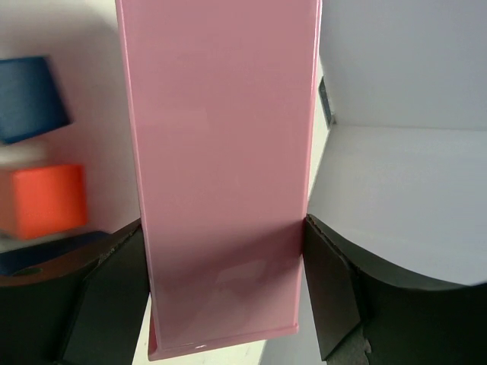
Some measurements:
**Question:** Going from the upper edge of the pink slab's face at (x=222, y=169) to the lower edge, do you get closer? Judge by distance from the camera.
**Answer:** no

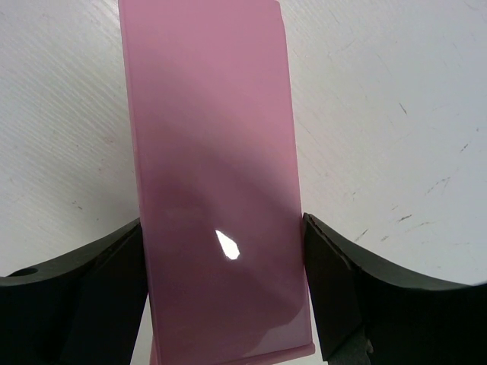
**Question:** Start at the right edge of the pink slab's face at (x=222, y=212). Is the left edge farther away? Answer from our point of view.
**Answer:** no

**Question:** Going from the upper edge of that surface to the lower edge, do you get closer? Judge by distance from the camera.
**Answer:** no

